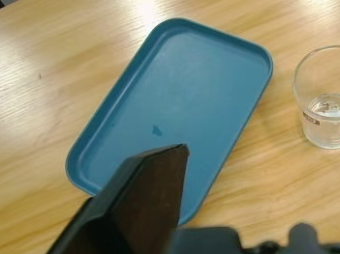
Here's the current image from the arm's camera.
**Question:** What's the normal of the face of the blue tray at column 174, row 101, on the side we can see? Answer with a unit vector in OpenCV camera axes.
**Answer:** x=-0.45, y=-0.39, z=-0.81

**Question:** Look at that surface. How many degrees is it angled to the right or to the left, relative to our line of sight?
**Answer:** 29° left.

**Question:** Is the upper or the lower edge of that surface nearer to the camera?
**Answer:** Lower.

